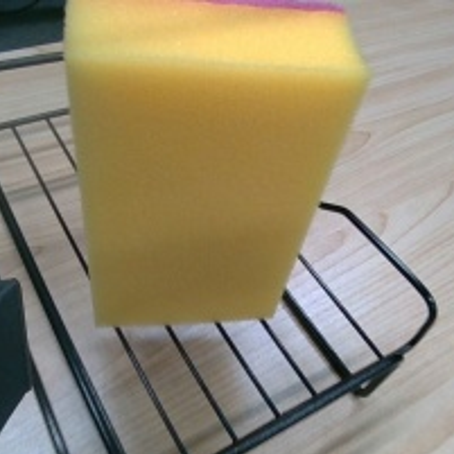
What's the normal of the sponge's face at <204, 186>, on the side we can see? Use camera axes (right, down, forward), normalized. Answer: x=0.15, y=0.73, z=-0.67
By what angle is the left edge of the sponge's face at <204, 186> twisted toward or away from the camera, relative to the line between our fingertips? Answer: 7° toward.
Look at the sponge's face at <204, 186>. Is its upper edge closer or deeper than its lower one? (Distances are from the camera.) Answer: Closer.
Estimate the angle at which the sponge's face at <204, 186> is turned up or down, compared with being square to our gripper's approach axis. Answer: 35° down.
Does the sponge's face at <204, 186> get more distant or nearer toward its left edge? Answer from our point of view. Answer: Nearer.
